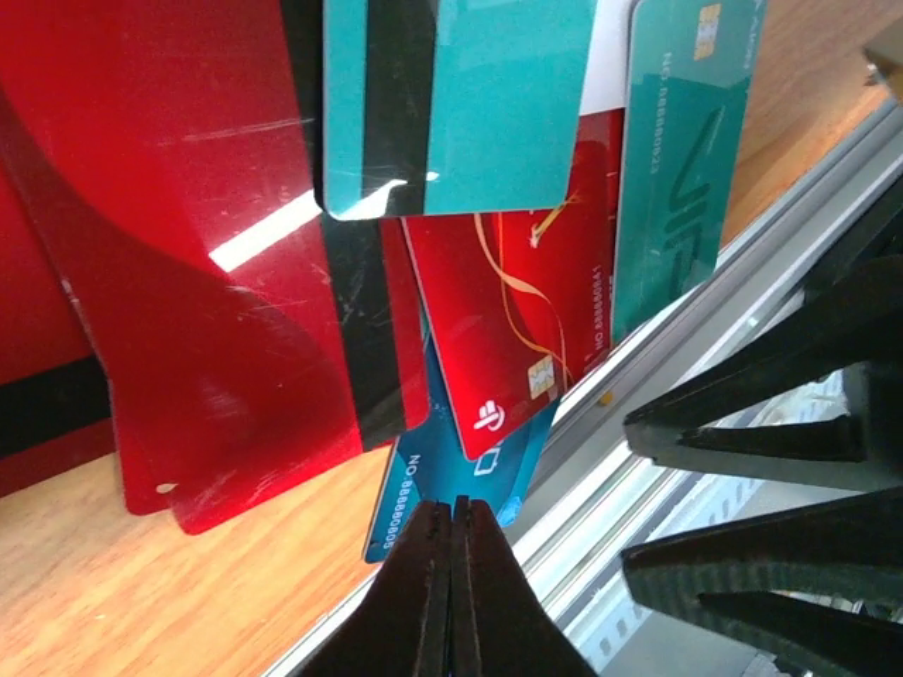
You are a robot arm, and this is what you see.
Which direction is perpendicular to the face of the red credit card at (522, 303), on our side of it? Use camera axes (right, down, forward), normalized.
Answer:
x=0.60, y=0.39, z=-0.69
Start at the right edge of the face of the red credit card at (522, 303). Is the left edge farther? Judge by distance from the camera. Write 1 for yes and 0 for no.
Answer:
0
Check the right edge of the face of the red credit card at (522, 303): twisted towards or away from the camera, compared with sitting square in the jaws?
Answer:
away from the camera
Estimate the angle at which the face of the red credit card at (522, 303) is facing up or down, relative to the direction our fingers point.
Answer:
down by 3°
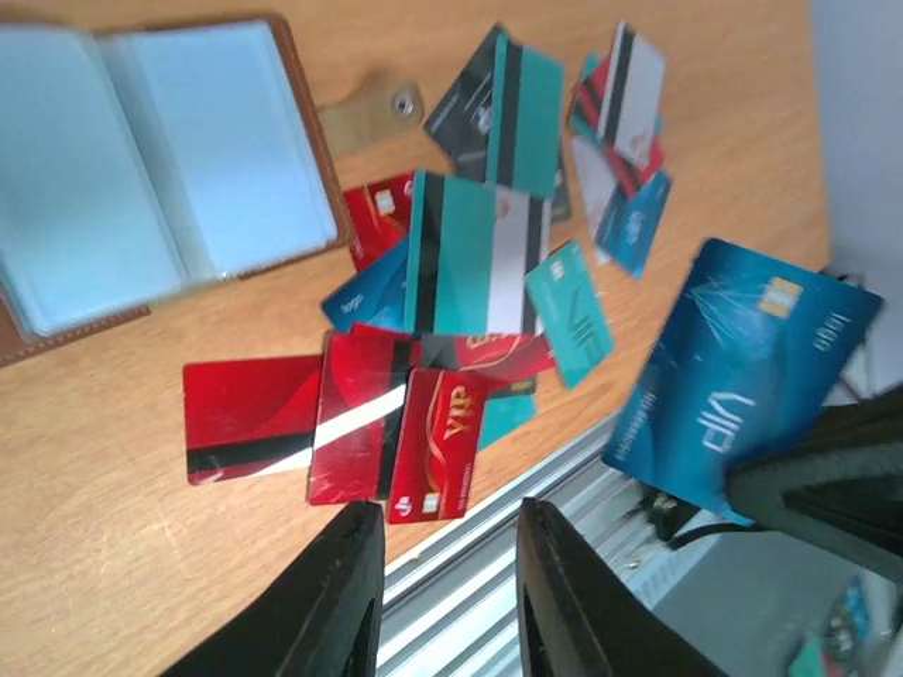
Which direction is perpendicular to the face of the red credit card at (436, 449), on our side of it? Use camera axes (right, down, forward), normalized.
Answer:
x=0.57, y=0.12, z=-0.82
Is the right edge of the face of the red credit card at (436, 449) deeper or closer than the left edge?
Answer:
deeper
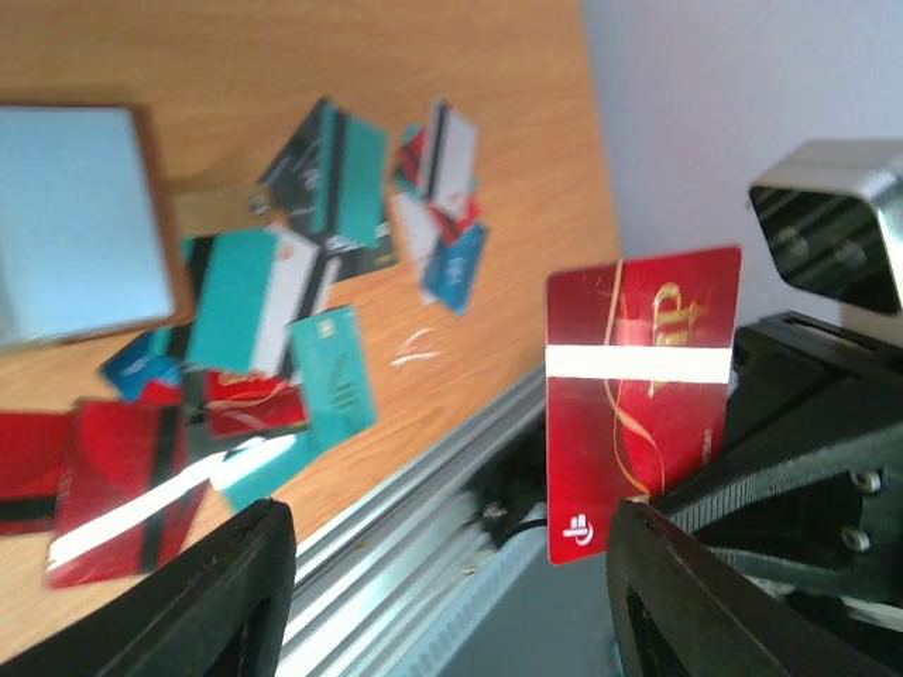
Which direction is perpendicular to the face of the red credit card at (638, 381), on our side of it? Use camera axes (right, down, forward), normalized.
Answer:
x=0.22, y=0.35, z=-0.91
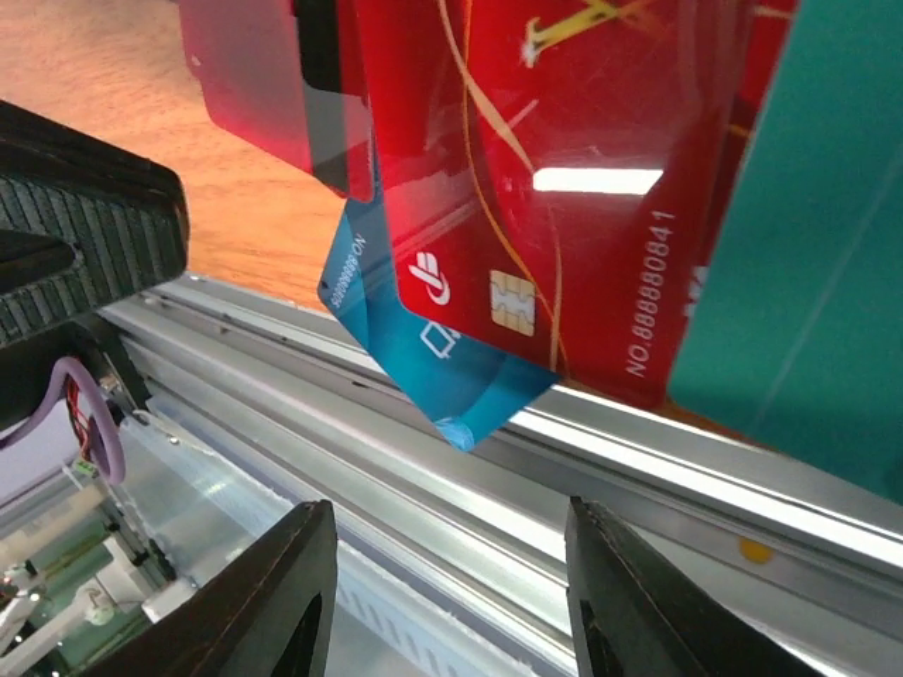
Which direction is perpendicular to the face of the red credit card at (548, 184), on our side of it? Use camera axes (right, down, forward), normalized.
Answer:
x=-0.62, y=0.51, z=-0.59
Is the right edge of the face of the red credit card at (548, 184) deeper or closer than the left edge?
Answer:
closer
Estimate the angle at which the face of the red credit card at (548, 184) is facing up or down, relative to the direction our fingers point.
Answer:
down by 15°
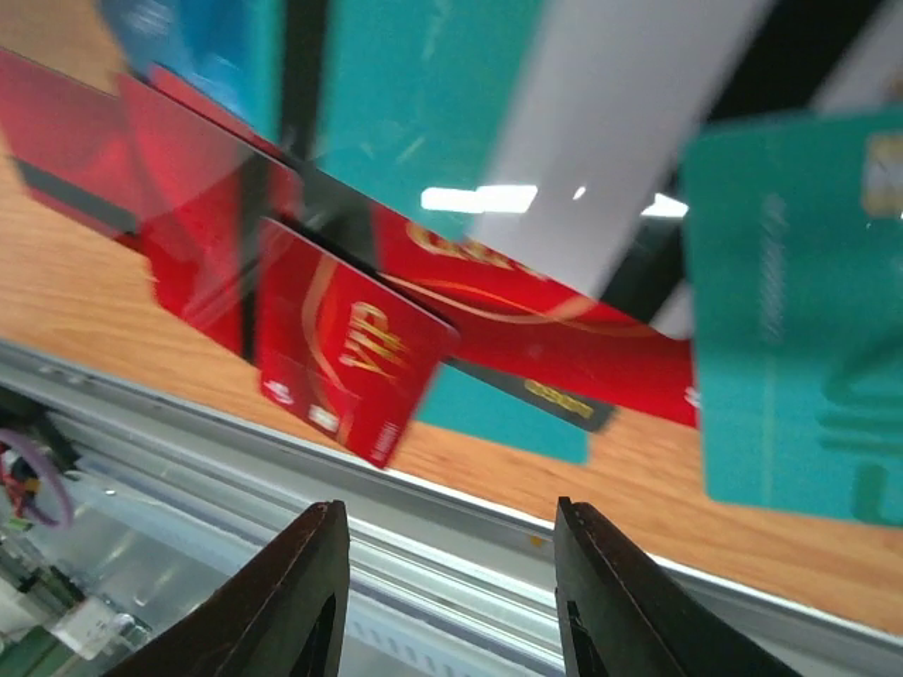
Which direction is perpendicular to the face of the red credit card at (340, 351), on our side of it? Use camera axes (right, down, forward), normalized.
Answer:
x=-0.45, y=0.61, z=-0.65
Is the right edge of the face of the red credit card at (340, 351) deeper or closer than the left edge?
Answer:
closer
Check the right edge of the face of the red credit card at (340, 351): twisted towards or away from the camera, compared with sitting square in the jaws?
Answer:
towards the camera
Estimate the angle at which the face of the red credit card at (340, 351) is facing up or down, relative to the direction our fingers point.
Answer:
down by 17°
